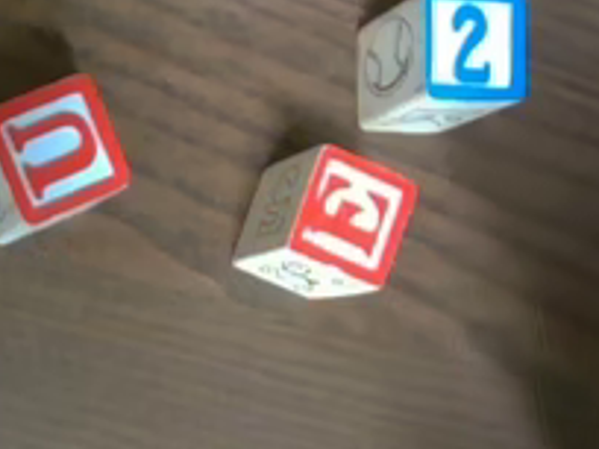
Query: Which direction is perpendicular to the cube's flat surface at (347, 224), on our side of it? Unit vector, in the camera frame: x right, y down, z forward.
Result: (0.51, -0.16, -0.85)
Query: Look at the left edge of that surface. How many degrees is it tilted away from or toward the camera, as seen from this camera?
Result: 34 degrees toward
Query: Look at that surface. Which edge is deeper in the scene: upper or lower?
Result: Upper
